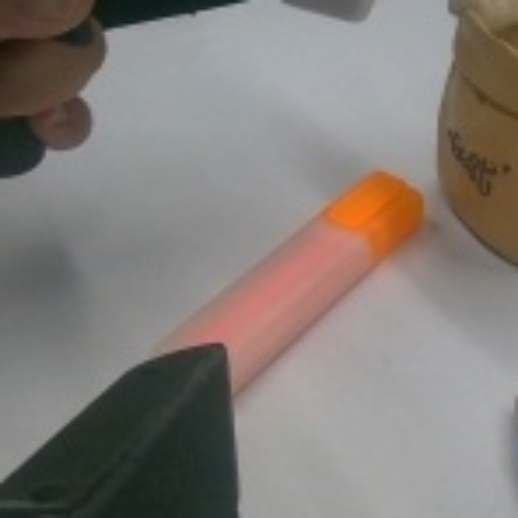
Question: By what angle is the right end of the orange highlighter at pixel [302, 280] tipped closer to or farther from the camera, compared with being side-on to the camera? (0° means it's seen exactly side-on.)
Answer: 33° farther

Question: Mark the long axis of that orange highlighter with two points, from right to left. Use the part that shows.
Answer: [413, 184] and [188, 379]

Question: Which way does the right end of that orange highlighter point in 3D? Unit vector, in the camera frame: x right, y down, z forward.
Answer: (0.67, -0.55, 0.50)

